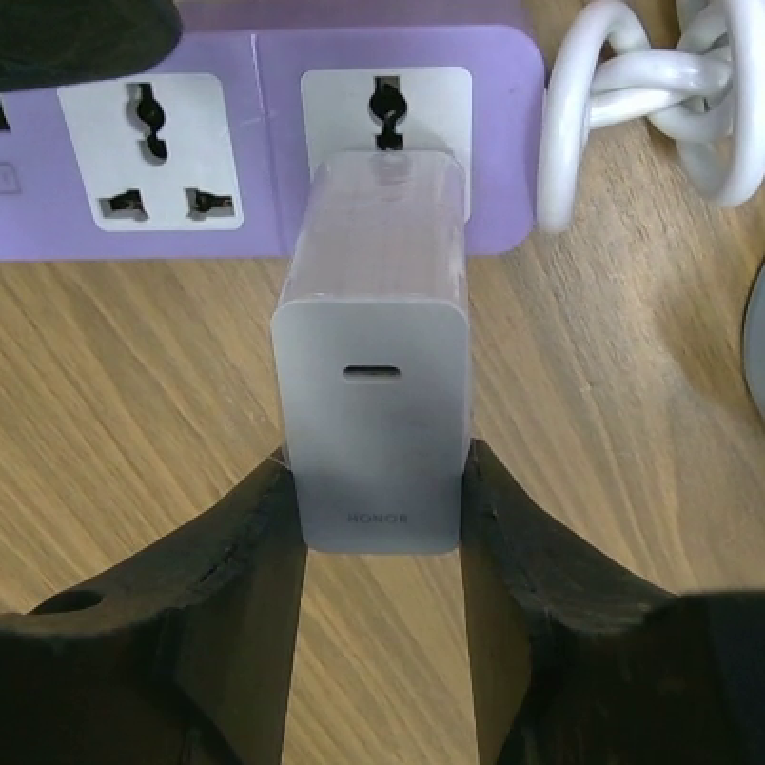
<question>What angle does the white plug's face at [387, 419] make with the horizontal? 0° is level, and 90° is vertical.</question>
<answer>10 degrees</answer>
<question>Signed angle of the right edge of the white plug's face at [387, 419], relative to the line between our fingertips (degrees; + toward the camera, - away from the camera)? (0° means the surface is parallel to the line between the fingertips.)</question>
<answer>3</answer>
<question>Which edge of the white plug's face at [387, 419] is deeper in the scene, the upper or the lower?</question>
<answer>lower</answer>
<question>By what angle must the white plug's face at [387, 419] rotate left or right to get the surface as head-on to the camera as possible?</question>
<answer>turn it right by 6 degrees</answer>
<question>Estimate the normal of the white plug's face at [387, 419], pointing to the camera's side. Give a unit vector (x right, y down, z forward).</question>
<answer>(-0.08, 0.61, -0.79)</answer>
